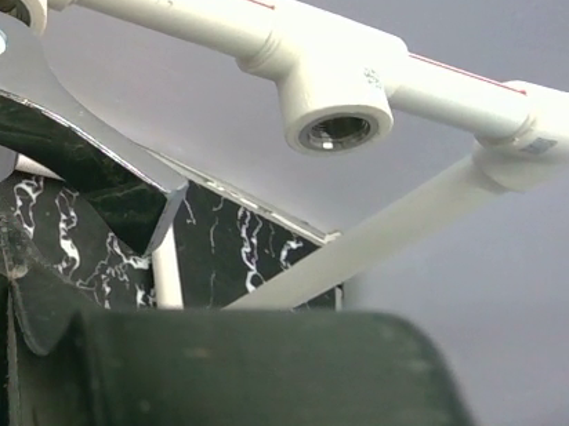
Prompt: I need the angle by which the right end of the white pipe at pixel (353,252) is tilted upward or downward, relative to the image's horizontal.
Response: Upward by 30°

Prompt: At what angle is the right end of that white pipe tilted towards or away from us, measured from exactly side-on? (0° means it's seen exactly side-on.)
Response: Towards us by 39°

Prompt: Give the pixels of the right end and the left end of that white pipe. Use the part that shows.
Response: (489,174) and (236,320)

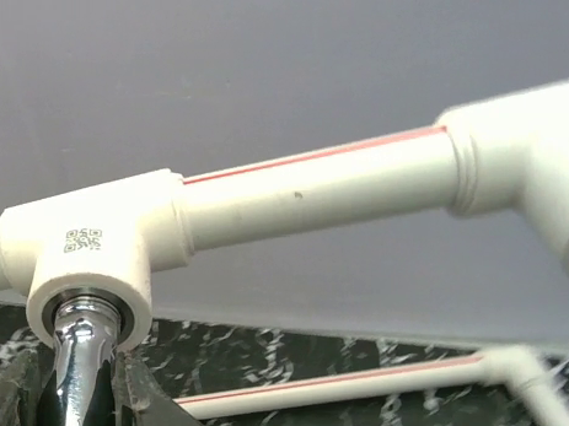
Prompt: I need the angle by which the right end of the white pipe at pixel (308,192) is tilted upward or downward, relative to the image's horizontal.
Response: Upward by 12°

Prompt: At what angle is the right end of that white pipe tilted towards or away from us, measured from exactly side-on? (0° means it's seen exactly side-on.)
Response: Away from us by 9°

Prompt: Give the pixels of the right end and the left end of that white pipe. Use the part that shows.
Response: (456,160) and (183,219)

